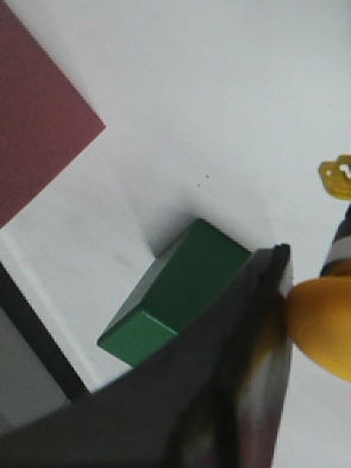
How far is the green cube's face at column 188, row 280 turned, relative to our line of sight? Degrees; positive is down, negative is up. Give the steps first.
Normal (right, down, forward): [0.37, -0.43, -0.82]
Result: -24
